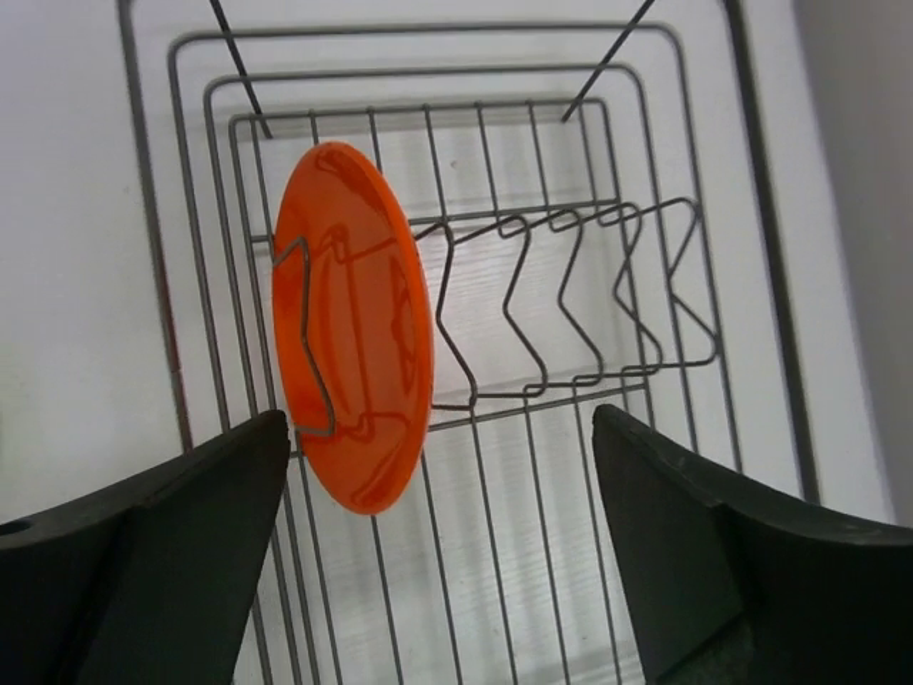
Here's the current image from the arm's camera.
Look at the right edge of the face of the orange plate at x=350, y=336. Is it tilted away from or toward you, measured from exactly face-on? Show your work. Normal (right, down, forward): (-0.81, 0.13, -0.57)
Result: toward me
